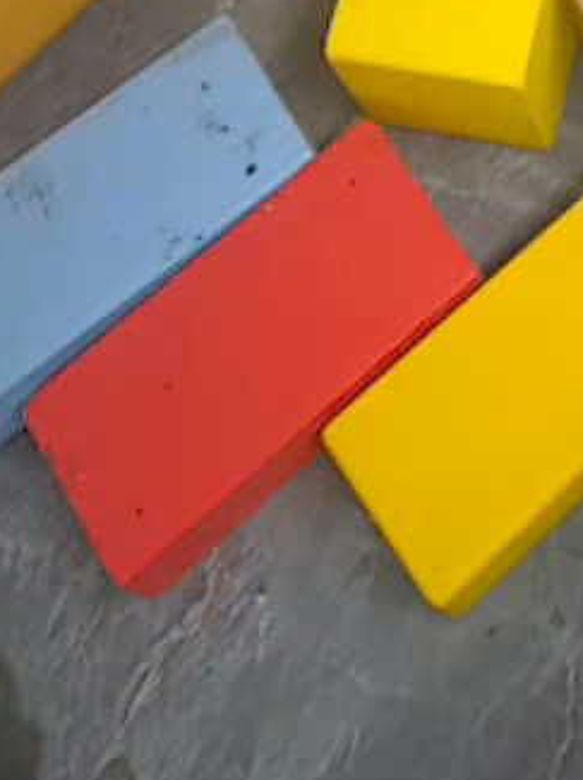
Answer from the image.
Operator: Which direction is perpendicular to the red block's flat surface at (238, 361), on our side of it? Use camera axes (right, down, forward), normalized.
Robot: [-0.29, -0.18, -0.94]
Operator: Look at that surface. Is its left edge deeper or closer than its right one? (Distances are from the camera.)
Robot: deeper
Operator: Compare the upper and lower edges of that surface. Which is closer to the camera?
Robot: lower
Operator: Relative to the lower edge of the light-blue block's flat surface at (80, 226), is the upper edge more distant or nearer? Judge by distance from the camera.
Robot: more distant
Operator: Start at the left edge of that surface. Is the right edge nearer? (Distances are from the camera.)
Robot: yes
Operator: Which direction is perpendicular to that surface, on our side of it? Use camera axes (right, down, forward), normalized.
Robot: [-0.28, -0.18, -0.94]
